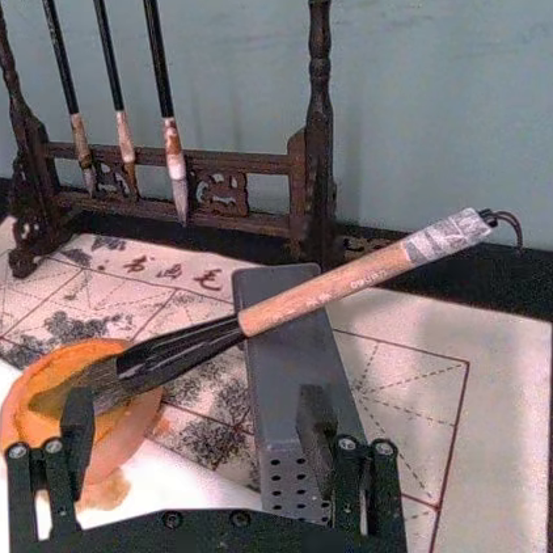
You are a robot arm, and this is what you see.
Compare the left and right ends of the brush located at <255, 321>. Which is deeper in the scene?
Left.

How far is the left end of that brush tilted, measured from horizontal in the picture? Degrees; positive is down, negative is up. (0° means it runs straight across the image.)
24

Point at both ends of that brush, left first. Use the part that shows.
<32, 416> and <492, 216>

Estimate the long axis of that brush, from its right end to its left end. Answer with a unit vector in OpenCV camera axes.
(-0.88, 0.42, 0.23)

